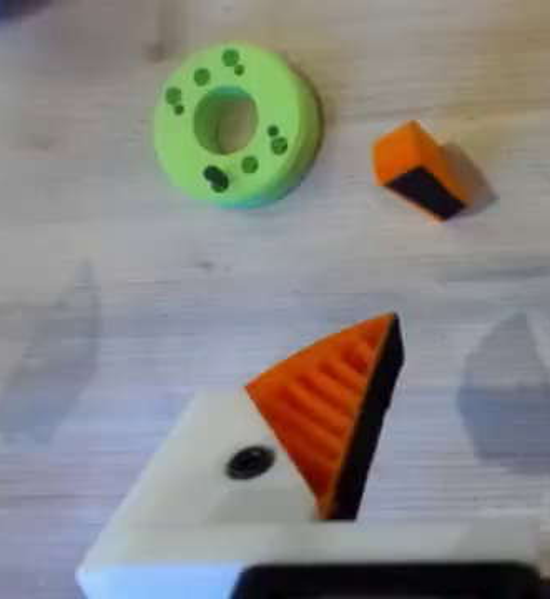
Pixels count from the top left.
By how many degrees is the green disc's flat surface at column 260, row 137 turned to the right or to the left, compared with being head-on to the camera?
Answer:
32 degrees to the left
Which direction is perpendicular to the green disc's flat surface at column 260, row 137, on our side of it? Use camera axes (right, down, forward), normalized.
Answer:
(-0.50, -0.04, -0.86)
